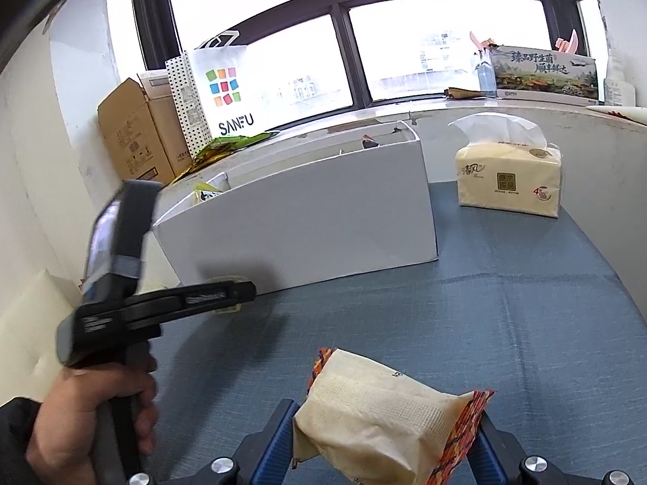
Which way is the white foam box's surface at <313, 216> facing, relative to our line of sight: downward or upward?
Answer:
Down
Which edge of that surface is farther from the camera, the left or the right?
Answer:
Left
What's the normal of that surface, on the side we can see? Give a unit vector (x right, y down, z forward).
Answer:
[-0.12, 0.46, -0.88]
